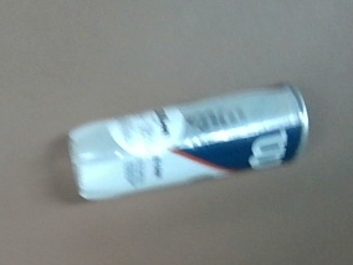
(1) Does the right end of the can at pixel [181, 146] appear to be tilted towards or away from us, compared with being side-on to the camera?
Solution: Away.
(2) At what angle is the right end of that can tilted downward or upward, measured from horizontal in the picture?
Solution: Up by 11°.
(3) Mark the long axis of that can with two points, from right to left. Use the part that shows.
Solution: [308, 120] and [72, 167]
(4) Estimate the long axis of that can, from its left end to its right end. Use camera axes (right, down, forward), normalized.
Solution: [0.95, -0.15, 0.27]
